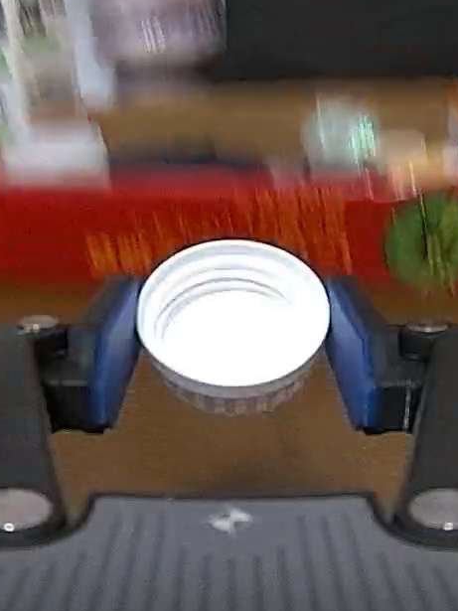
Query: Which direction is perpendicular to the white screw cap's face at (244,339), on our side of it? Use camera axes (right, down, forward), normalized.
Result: x=-0.11, y=-0.54, z=-0.83
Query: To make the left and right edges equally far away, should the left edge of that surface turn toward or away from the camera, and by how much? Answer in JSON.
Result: {"turn": "toward", "degrees": 6}
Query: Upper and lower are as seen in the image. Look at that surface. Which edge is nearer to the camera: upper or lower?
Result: the lower edge
